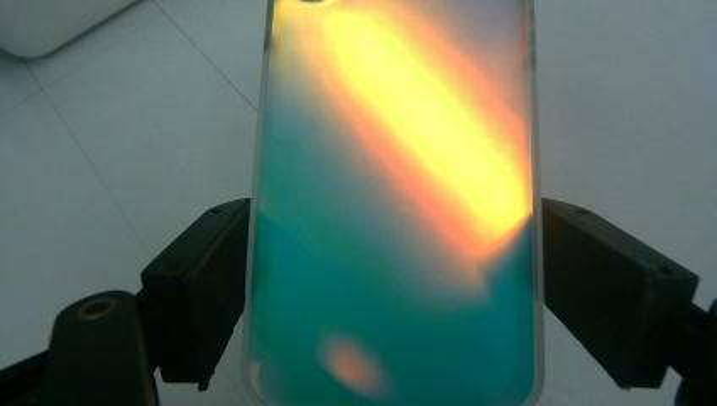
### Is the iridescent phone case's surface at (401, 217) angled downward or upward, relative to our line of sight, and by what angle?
up by 4°

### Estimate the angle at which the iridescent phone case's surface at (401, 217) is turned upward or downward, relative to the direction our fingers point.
up by 24°

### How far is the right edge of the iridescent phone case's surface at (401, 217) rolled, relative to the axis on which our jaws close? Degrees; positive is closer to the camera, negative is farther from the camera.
1

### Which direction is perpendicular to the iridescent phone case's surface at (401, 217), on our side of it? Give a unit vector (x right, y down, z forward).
(-0.01, -0.11, -0.99)

